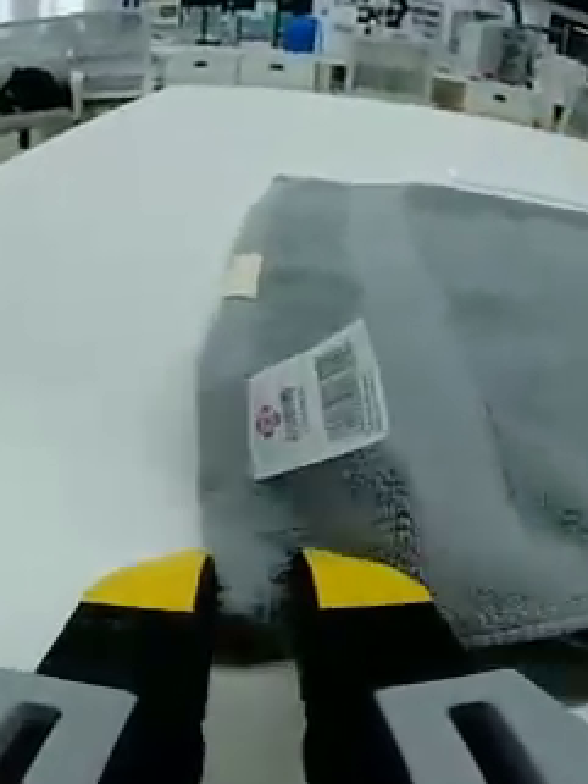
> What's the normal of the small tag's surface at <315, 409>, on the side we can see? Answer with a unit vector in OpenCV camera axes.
[-0.50, -0.52, -0.69]
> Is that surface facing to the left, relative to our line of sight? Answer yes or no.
Yes.
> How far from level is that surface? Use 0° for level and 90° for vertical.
37°.
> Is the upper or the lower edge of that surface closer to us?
Lower.
